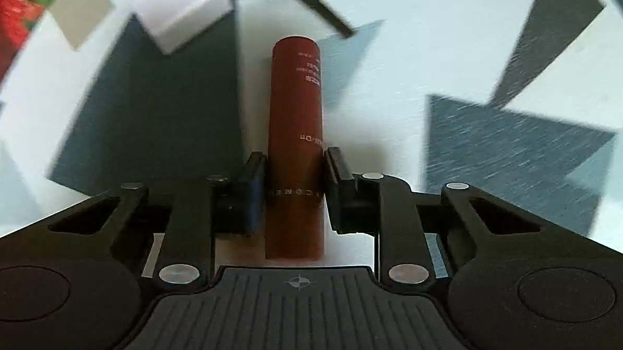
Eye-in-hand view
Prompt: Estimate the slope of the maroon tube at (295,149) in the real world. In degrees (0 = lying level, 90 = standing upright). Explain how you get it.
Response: Ends: upper (298,36); lower (293,260)
Axis, lower to upper (right, down, forward): [0.00, -0.95, 0.31]
Up: [-0.03, -0.27, -0.96]
Result: 2 degrees

